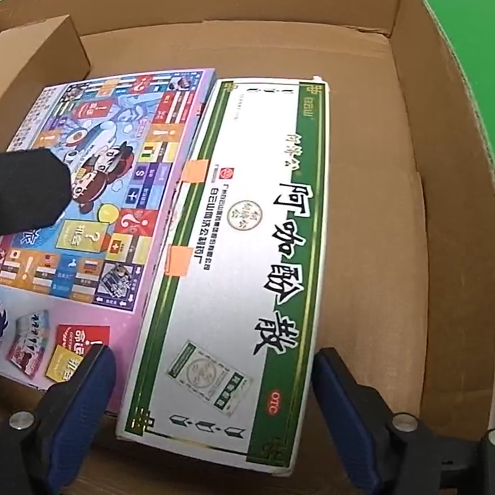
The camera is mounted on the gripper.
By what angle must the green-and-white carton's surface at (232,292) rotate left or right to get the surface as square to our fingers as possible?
Turn it 15 degrees right
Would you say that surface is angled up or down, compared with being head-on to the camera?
Up
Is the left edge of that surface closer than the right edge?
No
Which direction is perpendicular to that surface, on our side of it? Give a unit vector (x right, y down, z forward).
x=-0.11, y=-0.44, z=-0.89
